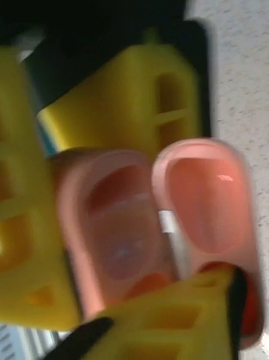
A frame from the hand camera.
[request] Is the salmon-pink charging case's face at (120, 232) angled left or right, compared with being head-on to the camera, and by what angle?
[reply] 29° right
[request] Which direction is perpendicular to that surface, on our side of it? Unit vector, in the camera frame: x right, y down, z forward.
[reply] [0.51, -0.07, -0.86]
